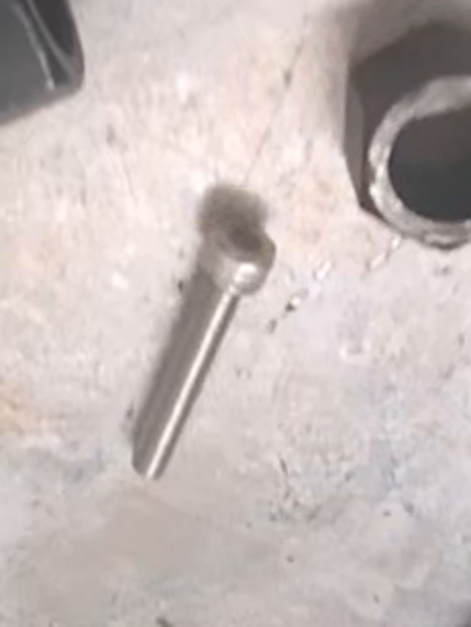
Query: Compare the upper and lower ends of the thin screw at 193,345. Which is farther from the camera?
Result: lower
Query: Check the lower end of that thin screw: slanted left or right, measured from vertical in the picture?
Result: left
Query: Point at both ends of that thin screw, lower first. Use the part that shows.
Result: 138,474 and 246,222
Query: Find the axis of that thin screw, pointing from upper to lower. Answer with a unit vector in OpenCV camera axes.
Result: (-0.36, 0.74, 0.57)
